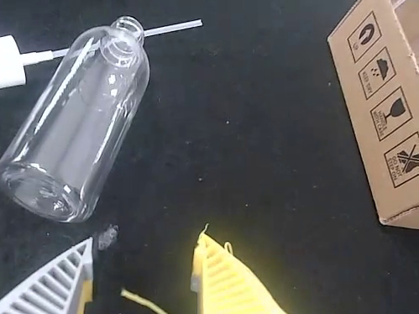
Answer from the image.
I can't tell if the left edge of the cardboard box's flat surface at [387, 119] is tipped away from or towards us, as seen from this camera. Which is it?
away from us
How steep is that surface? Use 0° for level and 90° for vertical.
87°
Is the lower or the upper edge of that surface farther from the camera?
the upper edge
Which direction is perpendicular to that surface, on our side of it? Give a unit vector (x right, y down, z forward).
(-0.95, -0.13, -0.29)
